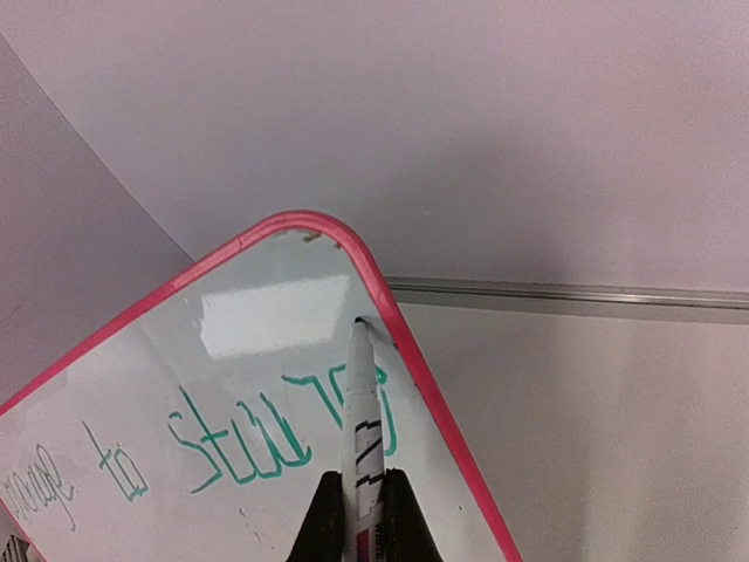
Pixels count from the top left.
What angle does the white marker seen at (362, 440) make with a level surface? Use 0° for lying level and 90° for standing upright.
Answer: 10°.
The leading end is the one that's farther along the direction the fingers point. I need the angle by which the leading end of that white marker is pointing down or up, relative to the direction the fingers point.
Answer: Up by 5°.
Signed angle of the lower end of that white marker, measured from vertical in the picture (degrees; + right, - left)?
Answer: 1
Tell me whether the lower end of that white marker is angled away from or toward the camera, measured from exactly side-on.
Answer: Toward.
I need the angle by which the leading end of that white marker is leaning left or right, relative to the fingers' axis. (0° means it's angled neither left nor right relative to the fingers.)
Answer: Left by 1°.
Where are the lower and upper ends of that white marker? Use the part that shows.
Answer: (365, 561) and (360, 319)
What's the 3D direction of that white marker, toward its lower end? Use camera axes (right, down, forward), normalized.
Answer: x=0.04, y=0.52, z=-0.85
